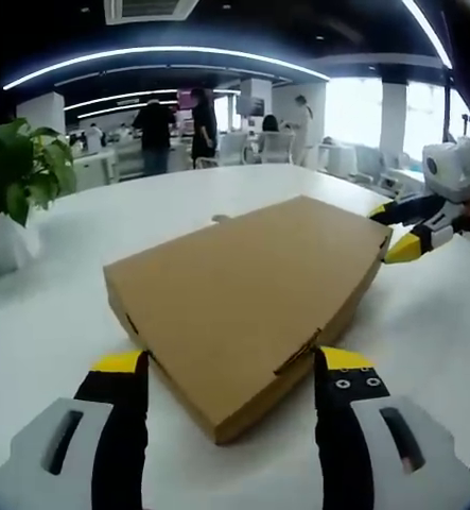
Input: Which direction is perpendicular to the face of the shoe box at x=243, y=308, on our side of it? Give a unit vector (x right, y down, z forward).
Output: [0.05, -0.82, -0.56]
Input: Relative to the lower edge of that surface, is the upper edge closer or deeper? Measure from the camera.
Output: deeper
